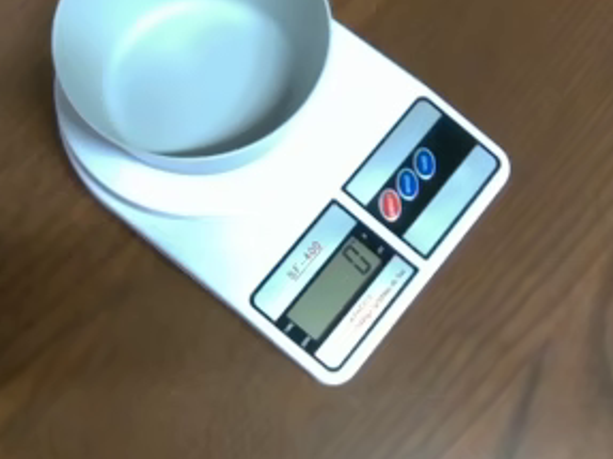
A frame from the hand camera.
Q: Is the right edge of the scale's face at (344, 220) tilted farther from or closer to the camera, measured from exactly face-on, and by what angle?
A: farther by 11°
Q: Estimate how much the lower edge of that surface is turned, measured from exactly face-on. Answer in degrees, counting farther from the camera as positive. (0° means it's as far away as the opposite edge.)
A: -16
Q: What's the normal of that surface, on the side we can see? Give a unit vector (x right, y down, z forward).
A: [0.13, -0.26, -0.96]
